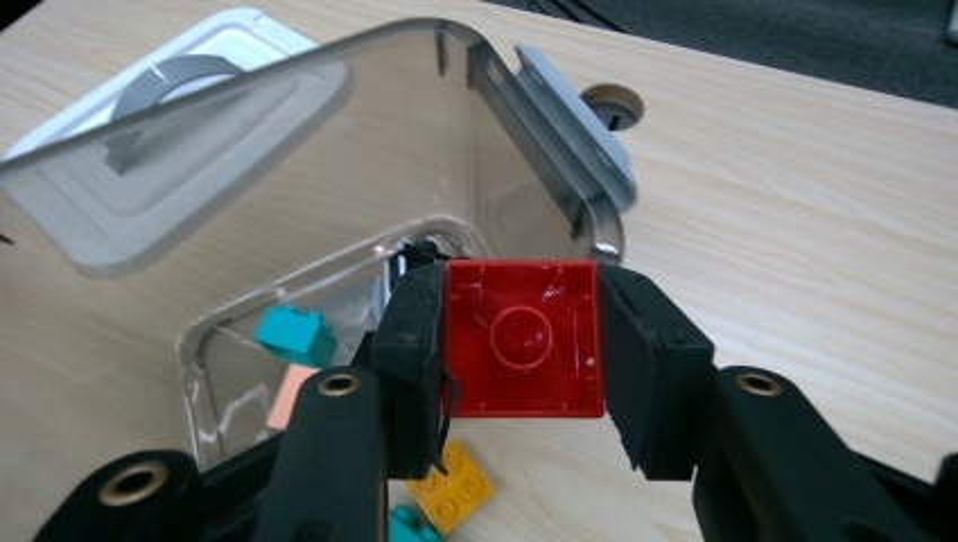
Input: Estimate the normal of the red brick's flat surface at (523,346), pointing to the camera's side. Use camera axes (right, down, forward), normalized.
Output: x=-0.04, y=-0.11, z=-0.99
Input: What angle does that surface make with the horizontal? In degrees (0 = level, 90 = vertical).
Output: 22 degrees
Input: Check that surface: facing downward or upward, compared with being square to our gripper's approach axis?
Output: up
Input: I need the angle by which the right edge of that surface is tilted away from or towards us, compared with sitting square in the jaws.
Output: 3 degrees towards
